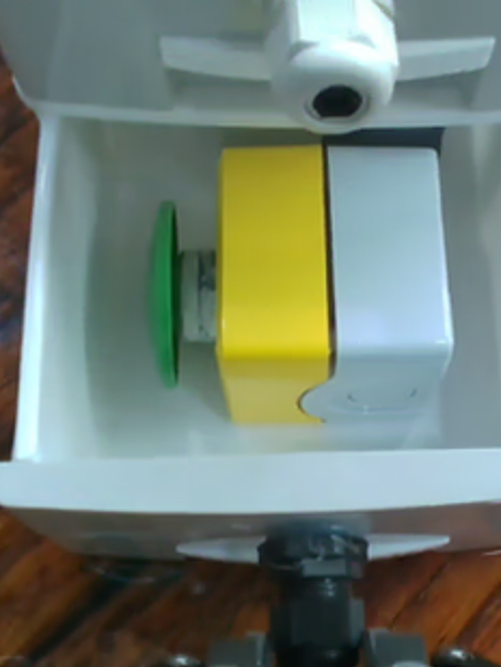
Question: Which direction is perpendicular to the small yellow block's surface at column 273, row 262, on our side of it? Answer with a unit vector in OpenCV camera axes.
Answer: x=-0.05, y=-0.36, z=-0.93

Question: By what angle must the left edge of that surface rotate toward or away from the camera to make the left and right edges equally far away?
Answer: turn it 2 degrees toward the camera

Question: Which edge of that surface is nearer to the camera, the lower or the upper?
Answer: lower

